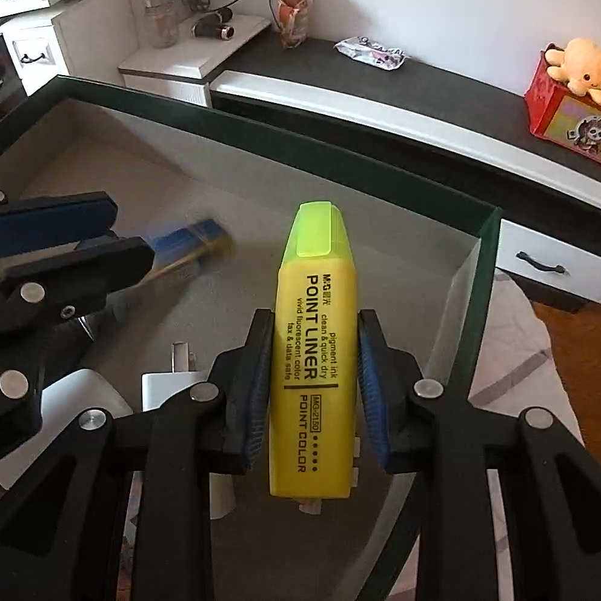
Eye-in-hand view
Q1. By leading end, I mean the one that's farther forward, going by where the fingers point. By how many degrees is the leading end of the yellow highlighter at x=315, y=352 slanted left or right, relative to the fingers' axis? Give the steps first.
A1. Ends: upper x=321, y=201; lower x=308, y=500
Axis, lower to upper (right, down, forward): (0.06, -0.88, 0.48)
Fingers: (0.03, -0.44, 0.90)
Result: 3 degrees right

